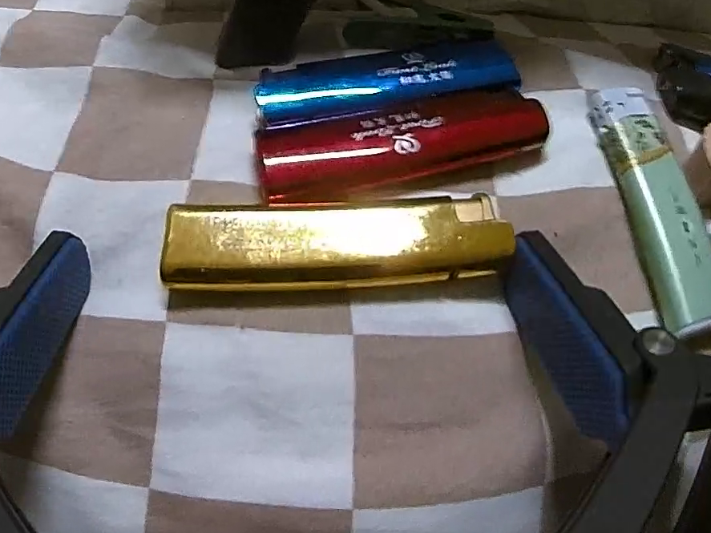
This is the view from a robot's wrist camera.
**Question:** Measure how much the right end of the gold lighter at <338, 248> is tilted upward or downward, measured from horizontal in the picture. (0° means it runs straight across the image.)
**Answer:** up by 3°

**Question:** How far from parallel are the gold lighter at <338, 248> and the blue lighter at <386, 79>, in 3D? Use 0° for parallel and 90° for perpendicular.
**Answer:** 12°

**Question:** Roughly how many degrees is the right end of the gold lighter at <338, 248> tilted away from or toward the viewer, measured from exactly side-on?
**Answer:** away by 7°

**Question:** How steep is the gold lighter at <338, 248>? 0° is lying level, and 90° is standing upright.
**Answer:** 1°

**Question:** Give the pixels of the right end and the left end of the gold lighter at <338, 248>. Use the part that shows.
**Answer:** <515, 233> and <159, 250>

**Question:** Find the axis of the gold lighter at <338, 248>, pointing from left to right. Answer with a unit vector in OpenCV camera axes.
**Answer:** x=0.99, y=-0.05, z=0.14

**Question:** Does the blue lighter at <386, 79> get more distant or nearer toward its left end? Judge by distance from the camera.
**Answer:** nearer

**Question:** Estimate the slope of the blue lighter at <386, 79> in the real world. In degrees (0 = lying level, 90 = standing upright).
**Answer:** 0°

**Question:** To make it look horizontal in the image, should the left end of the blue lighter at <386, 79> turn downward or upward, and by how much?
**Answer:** turn it up by 10°

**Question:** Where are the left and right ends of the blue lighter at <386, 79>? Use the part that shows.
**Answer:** <254, 103> and <517, 56>

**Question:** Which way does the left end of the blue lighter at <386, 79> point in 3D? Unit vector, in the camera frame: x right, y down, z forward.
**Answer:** x=-0.95, y=0.24, z=-0.21

